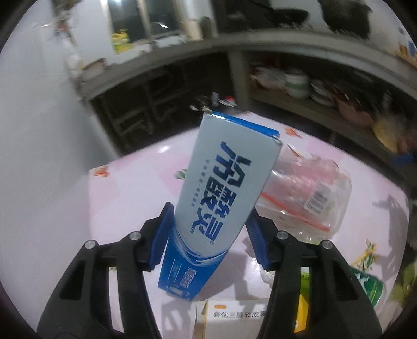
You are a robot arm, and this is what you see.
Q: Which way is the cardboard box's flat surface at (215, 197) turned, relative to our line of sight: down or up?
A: Down
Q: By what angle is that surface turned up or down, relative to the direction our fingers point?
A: Up by 1 deg
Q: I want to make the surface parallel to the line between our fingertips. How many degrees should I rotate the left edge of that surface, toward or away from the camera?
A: Turn it toward the camera by 17 deg
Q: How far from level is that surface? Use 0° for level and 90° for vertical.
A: 60 deg
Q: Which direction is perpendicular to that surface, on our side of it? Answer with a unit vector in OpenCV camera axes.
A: x=-0.29, y=0.25, z=-0.92
